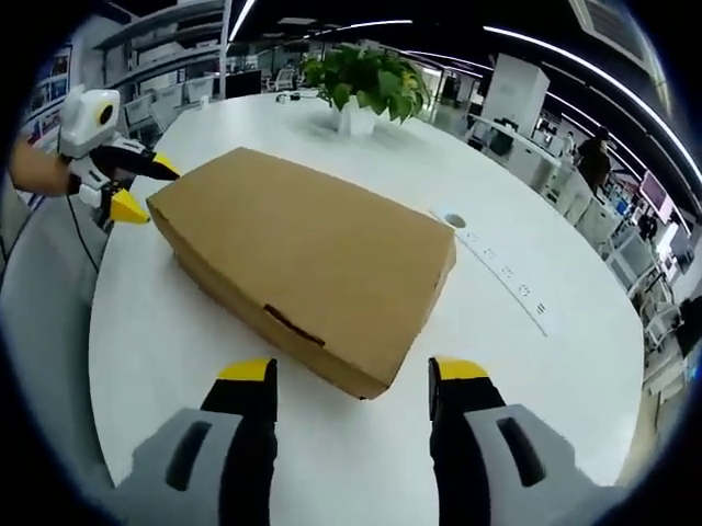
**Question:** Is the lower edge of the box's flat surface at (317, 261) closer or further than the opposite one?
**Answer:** Closer

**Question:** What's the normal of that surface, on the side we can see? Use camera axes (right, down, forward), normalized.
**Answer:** (0.12, -0.66, -0.74)

